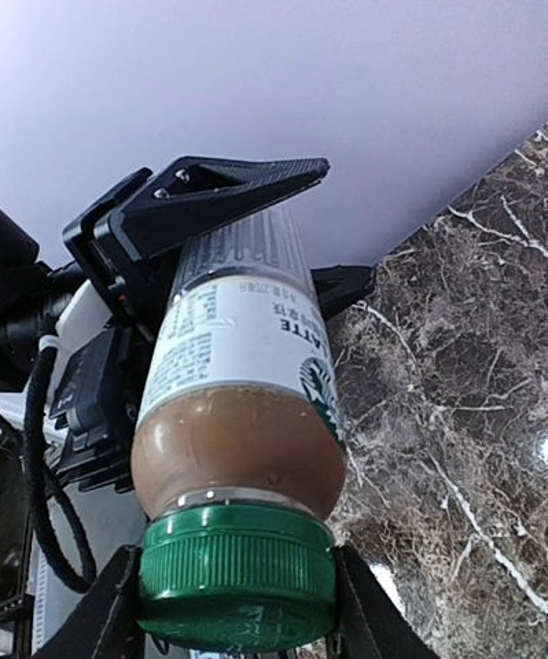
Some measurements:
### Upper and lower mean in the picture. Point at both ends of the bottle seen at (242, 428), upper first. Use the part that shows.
(245, 205) and (237, 651)

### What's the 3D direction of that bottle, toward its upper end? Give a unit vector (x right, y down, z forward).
x=-0.04, y=-0.68, z=0.73

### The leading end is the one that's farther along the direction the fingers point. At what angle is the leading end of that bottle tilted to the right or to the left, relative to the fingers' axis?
1° right

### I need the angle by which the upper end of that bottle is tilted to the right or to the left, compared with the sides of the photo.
1° right

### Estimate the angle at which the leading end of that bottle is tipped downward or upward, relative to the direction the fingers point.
18° up

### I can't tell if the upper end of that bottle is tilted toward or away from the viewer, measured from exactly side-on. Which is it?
away

